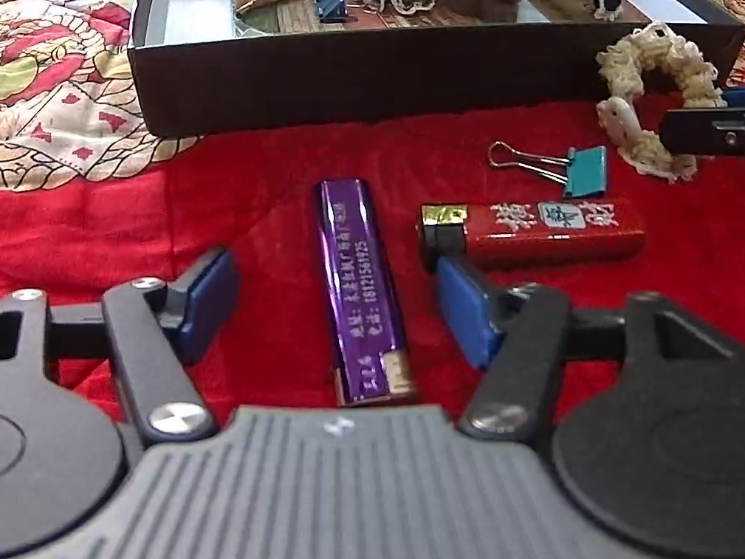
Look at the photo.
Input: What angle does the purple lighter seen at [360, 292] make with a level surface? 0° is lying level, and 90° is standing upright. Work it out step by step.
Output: Ends: upper [339, 178]; lower [380, 406]
Axis, lower to upper (right, down, forward): (-0.16, -0.82, 0.55)
Up: (0.09, -0.58, -0.81)
Result: 1°
